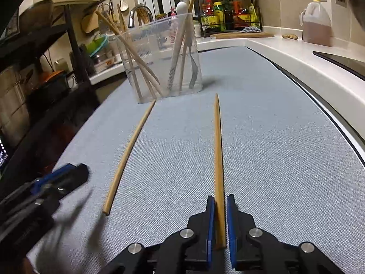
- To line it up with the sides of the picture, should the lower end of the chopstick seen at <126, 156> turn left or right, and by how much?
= Turn it 24° right.
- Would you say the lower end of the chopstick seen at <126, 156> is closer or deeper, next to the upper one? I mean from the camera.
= Closer.
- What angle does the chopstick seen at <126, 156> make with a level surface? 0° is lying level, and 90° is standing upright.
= 1°.
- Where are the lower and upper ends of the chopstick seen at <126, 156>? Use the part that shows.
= <104, 214> and <154, 100>
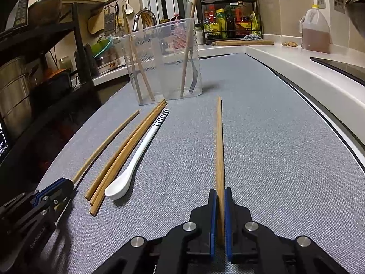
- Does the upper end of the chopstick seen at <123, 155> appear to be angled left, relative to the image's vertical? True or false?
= False.
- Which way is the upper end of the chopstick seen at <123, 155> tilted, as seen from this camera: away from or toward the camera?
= Away.
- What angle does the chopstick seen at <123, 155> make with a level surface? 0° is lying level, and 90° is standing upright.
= 1°.
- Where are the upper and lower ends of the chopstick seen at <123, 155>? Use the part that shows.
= <165, 101> and <89, 213>
